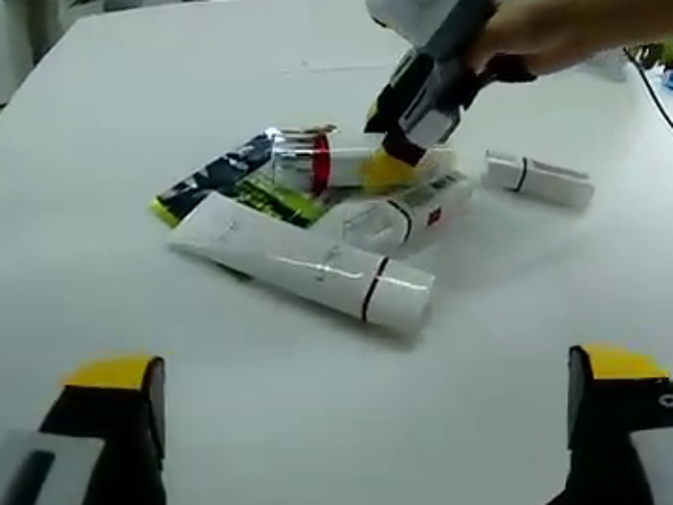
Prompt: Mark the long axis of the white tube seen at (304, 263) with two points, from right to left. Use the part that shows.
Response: (428, 309) and (182, 209)

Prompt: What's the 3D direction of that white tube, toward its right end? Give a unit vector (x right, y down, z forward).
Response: x=0.88, y=0.33, z=-0.33

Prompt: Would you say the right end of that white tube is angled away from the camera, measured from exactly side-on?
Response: no

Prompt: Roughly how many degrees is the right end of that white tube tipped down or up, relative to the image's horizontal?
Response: down by 22 degrees

